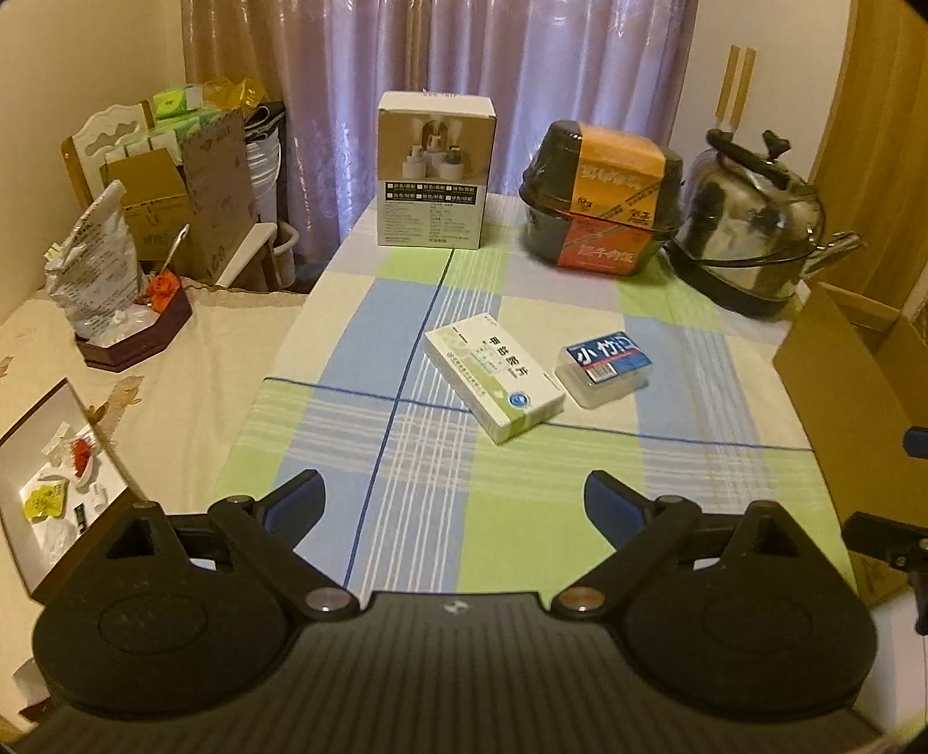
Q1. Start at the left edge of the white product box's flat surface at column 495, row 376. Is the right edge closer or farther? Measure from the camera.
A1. farther

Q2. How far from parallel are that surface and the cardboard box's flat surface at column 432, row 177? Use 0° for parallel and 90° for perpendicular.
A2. 89°

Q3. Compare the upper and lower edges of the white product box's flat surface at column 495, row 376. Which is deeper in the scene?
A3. upper

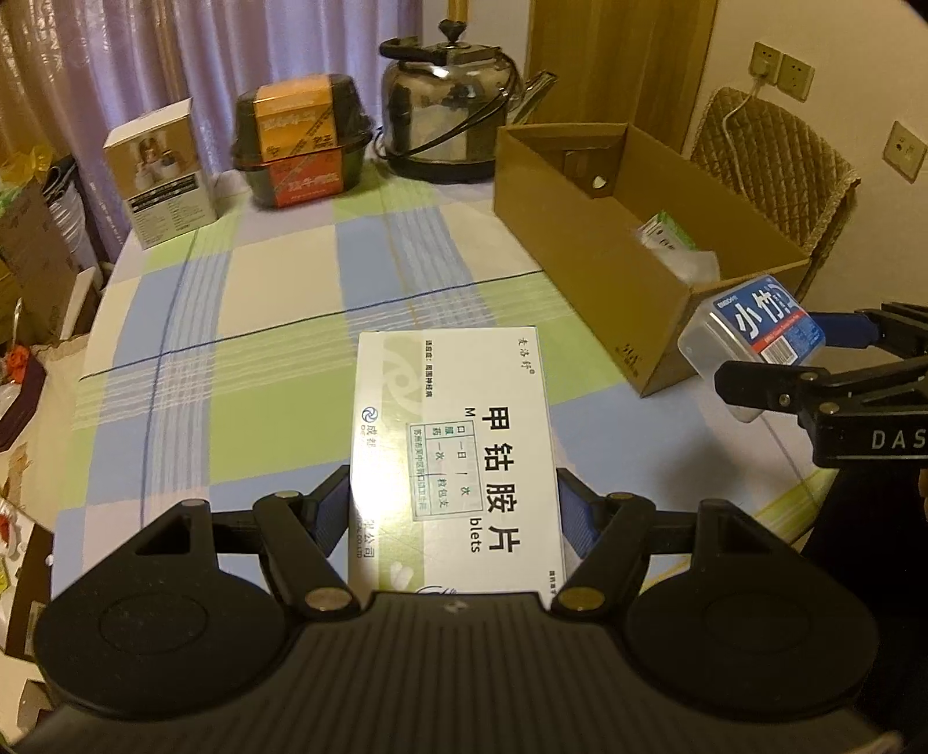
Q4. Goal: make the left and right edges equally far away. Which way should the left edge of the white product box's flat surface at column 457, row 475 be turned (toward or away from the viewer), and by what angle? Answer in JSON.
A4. {"turn": "toward", "degrees": 1}

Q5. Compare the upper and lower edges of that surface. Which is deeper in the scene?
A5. upper

